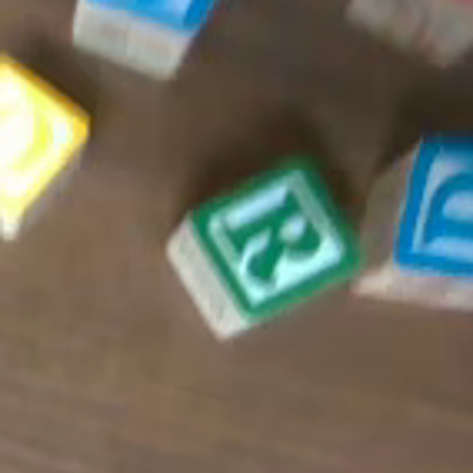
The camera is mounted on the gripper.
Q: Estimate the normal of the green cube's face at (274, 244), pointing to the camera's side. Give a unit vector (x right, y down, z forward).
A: (0.20, -0.20, -0.96)
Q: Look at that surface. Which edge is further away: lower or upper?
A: Upper
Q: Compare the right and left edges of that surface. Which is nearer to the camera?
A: Left
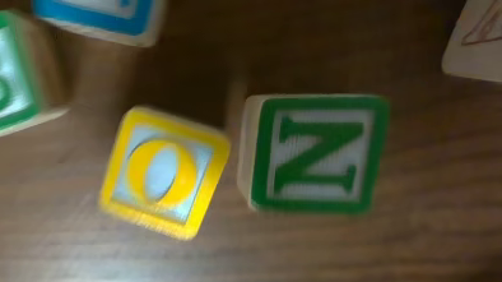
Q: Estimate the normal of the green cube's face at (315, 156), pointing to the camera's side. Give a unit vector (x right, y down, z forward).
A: (0.12, 0.08, -0.99)
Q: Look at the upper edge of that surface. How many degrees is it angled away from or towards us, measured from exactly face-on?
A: Towards by 7°
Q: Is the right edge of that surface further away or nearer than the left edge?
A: Further away
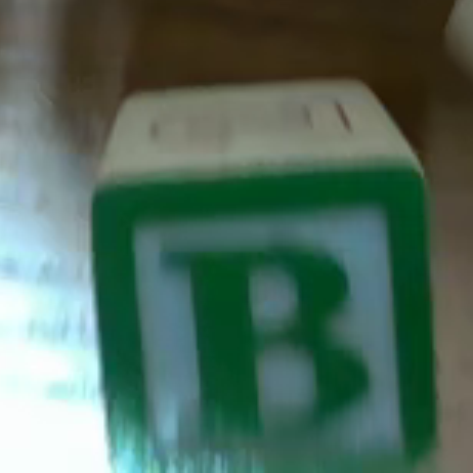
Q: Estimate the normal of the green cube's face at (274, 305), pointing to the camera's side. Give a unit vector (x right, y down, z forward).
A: (0.04, 0.36, -0.93)
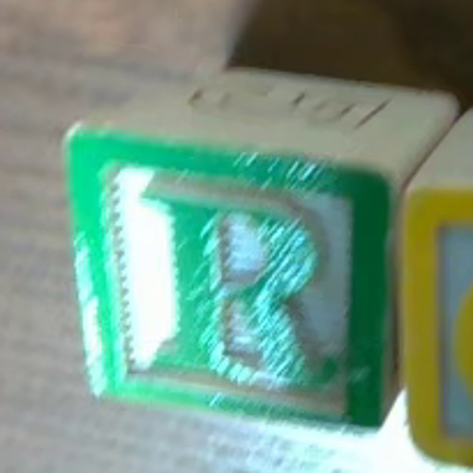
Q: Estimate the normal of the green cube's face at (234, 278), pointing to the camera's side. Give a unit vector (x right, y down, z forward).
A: (-0.40, 0.37, -0.84)
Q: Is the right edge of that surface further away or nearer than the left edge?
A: Nearer
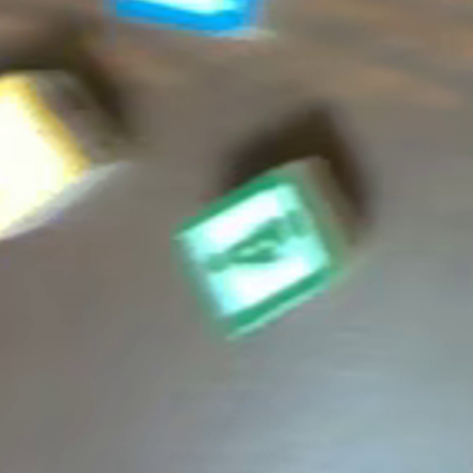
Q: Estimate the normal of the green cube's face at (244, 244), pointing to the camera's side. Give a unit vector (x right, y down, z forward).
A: (-0.26, 0.16, -0.95)
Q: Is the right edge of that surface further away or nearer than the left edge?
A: Nearer
